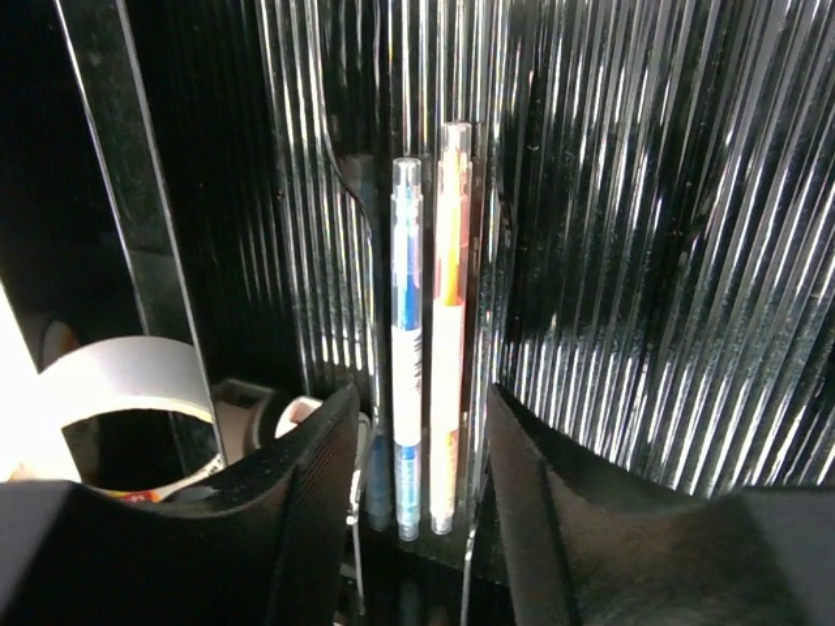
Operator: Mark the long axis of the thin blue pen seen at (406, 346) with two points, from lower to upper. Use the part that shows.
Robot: (407, 540) and (406, 158)
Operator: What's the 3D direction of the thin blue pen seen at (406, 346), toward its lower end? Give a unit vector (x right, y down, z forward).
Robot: [-0.01, 0.89, 0.45]
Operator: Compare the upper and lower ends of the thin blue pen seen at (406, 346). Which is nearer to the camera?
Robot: upper
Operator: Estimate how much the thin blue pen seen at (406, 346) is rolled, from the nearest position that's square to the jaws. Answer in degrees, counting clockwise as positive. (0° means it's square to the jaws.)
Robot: 1
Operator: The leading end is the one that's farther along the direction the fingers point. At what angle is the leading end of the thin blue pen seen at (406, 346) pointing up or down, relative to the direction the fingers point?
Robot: up by 67 deg
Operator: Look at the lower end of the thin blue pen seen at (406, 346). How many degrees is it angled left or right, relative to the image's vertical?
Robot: 0 deg
